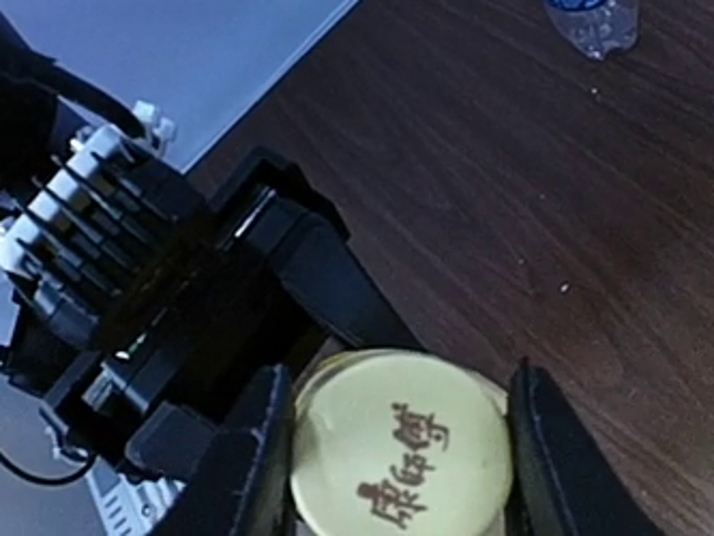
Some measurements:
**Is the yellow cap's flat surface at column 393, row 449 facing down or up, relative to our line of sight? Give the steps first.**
Normal (right, down, forward): x=-0.02, y=-0.45, z=-0.89
Result: up

